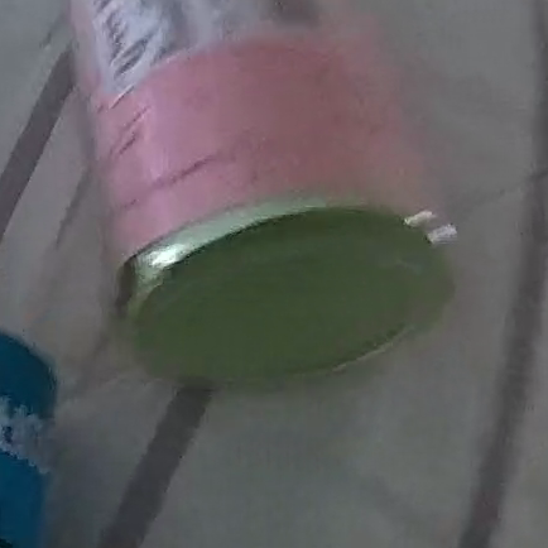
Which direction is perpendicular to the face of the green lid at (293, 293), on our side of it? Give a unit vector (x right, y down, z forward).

x=0.17, y=0.86, z=-0.48

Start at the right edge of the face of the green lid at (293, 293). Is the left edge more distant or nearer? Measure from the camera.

Nearer.

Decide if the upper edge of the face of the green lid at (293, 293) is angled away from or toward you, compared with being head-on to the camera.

Toward.

